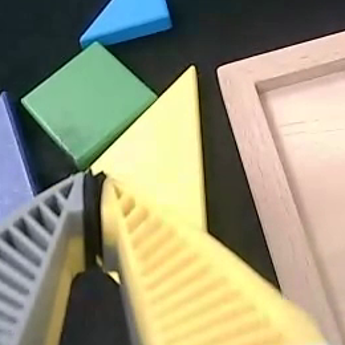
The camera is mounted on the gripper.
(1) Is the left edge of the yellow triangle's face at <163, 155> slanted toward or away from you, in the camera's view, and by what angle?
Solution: 8 degrees away from me
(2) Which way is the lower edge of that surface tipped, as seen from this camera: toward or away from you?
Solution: toward me
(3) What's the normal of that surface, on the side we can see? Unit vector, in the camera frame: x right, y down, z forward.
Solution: x=-0.11, y=-0.38, z=-0.92
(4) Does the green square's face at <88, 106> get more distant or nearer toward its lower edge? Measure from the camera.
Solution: nearer
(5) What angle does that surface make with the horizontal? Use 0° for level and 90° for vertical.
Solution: 2 degrees
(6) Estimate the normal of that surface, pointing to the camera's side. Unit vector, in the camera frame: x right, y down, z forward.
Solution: x=-0.12, y=-0.38, z=-0.92
